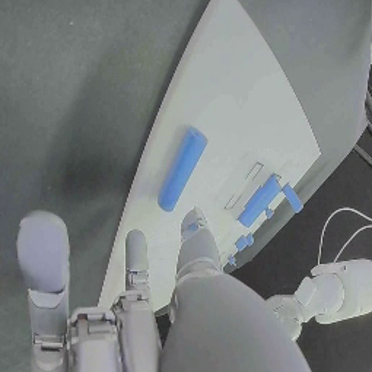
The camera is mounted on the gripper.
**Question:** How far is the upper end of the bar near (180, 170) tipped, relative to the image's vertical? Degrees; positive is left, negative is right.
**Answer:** -25

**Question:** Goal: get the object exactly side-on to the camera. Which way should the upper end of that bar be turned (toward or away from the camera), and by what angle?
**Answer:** Turn it away from the camera by 25°

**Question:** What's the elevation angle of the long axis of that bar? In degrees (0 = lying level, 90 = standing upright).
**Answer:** 2°

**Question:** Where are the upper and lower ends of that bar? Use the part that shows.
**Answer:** (199, 132) and (163, 209)

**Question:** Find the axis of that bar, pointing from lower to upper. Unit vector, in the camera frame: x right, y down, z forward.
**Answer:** [0.47, -0.76, -0.45]

